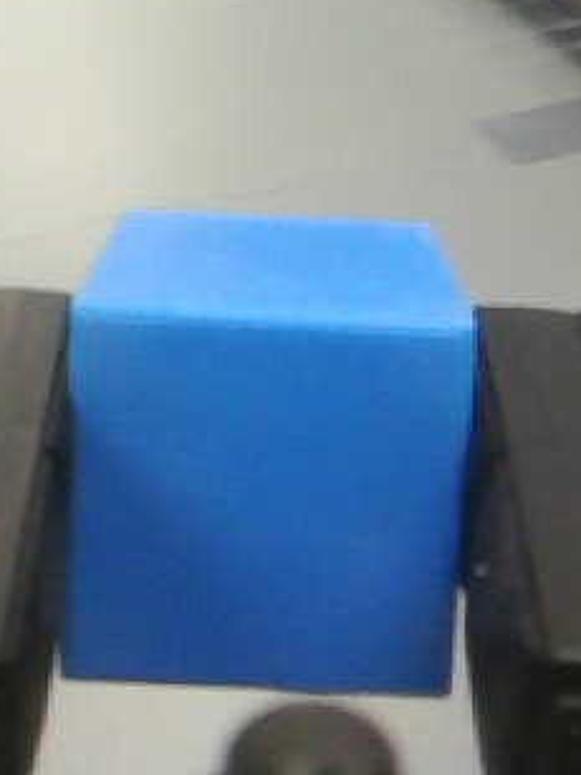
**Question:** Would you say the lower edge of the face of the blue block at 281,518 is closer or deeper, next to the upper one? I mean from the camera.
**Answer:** deeper

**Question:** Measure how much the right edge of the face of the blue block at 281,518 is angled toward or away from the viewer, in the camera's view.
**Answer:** away from the viewer by 1°

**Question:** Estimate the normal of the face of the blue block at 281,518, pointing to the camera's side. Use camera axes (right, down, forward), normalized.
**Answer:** [0.03, 0.53, -0.84]

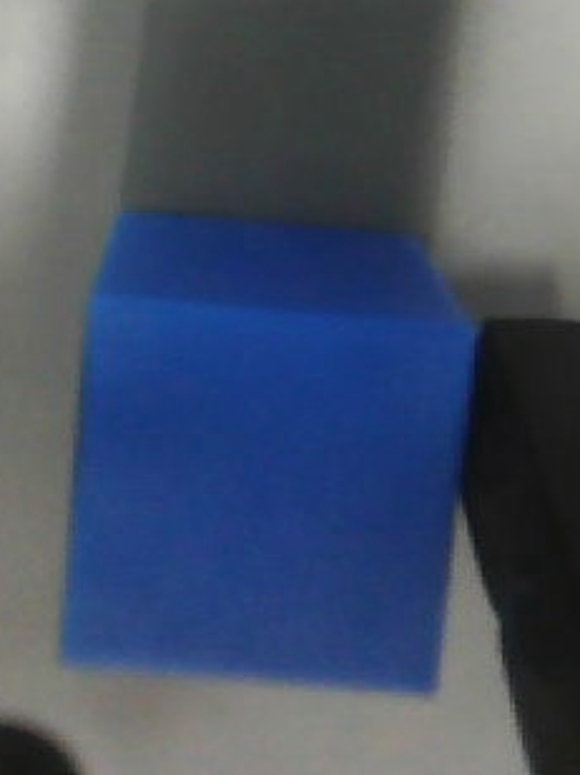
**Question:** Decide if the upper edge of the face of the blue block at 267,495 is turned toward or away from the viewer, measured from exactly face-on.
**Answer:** toward the viewer

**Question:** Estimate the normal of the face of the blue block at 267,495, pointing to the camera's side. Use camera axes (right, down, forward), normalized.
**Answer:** [0.08, 0.32, -0.95]

